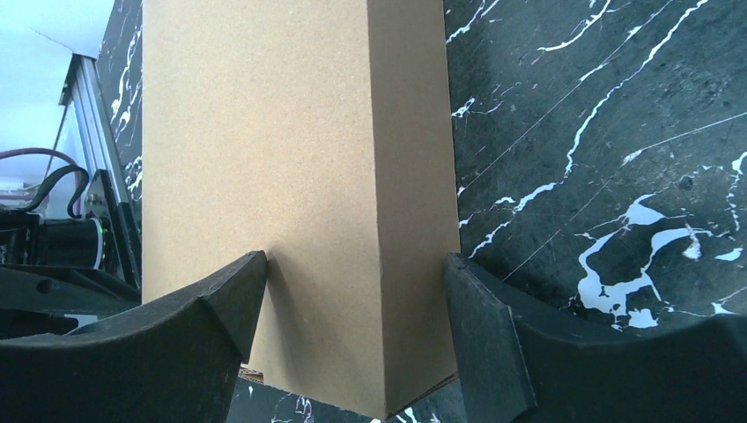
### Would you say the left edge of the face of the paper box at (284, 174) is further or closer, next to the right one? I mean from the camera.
Further

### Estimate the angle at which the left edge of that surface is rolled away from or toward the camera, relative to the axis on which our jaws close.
37 degrees away

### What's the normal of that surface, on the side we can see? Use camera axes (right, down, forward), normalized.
x=-0.59, y=-0.04, z=-0.80

